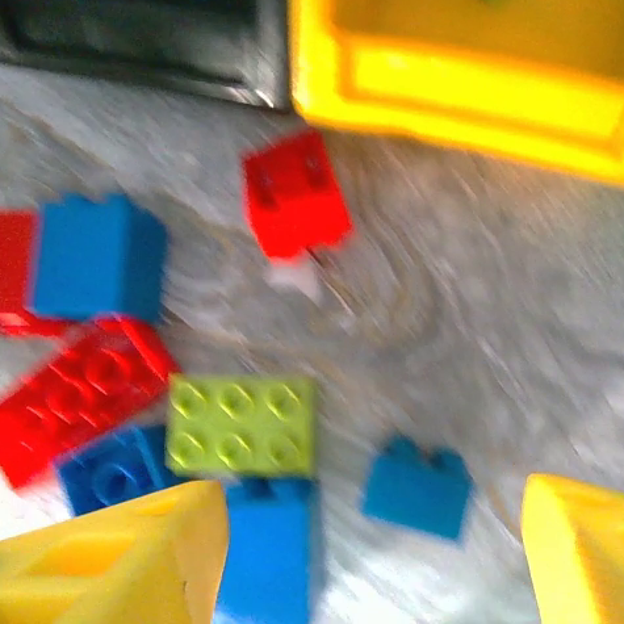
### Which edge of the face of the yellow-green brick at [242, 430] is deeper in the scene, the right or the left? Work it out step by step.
Normal (right, down, forward): [-0.14, -0.17, -0.97]
Result: Left.

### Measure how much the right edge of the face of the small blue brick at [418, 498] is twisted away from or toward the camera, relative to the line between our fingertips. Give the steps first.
Normal (right, down, forward): [-0.15, -0.15, -0.98]
Line between the fingertips: [0.99, -0.02, -0.12]
Result: Toward by 2 degrees.

